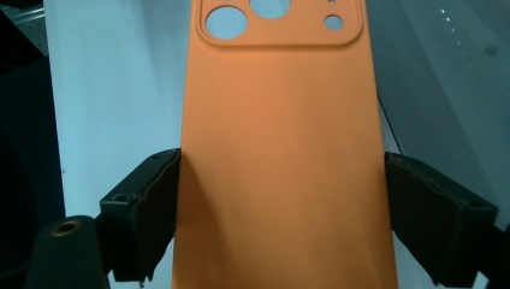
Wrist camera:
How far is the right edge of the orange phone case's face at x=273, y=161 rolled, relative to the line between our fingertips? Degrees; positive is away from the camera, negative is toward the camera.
-3

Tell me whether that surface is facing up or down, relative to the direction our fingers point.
up

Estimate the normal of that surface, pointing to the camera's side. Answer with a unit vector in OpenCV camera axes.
[-0.04, -0.17, -0.99]

